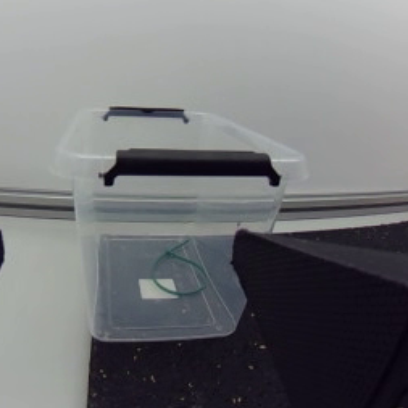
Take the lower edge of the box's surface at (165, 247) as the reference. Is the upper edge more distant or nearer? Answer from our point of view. nearer
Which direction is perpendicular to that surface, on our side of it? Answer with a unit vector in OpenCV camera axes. (0.20, 0.52, -0.83)
